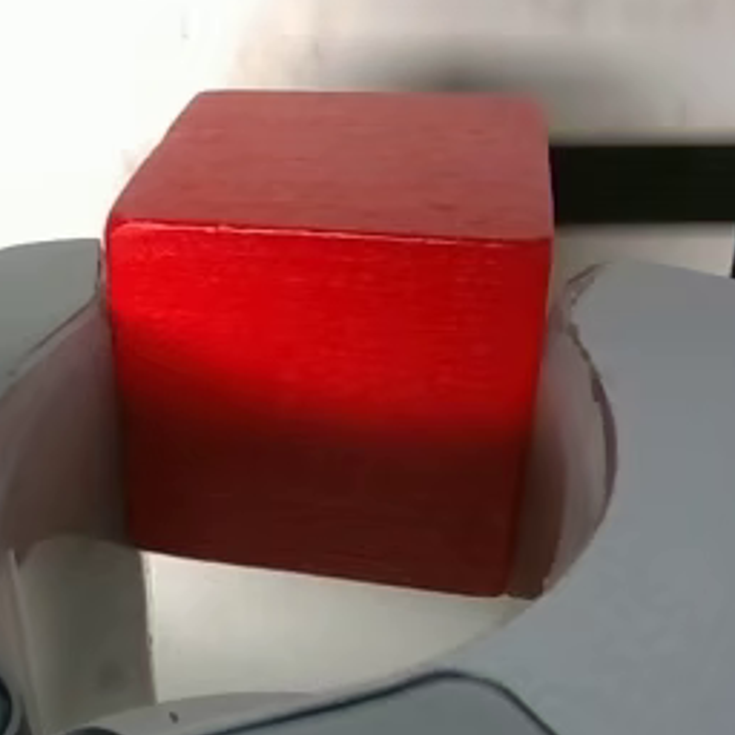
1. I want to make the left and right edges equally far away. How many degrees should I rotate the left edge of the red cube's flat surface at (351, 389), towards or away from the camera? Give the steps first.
Normal (right, down, forward): x=-0.04, y=0.43, z=-0.90
Result: turn it towards the camera by 3 degrees
